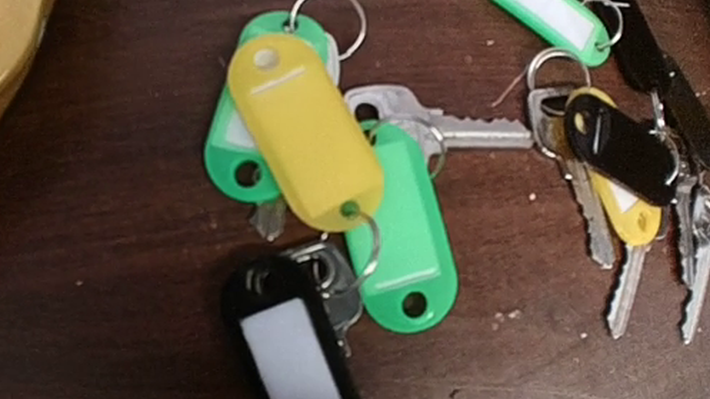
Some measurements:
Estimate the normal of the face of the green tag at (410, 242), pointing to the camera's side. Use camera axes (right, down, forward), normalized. (0.17, -0.13, -0.98)
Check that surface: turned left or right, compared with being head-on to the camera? right
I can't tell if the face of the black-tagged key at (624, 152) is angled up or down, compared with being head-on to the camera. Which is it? up
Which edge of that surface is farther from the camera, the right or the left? right
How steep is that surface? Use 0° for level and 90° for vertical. 3 deg
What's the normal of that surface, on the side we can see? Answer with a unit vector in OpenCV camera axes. (0.24, -0.15, -0.96)
